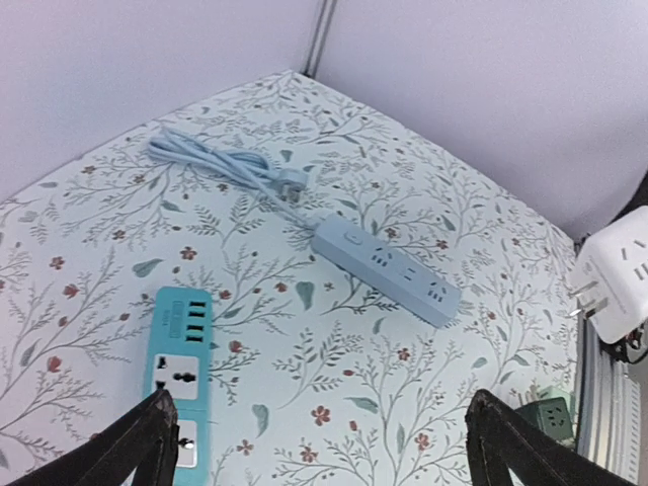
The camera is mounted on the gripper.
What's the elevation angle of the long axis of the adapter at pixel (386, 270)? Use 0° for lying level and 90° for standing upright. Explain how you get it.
Ends: right (454, 315); left (317, 225)
Axis, left to right (right, down, forward): [0.82, 0.54, -0.17]
Up: [0.26, -0.63, -0.73]
Result: 0 deg.

